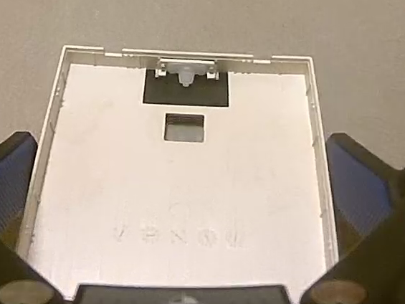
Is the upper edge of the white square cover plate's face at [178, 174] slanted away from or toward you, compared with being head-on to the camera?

Away

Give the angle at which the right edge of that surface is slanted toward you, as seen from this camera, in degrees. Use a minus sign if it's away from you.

0

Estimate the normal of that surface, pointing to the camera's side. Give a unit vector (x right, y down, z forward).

[0.04, -0.48, -0.87]

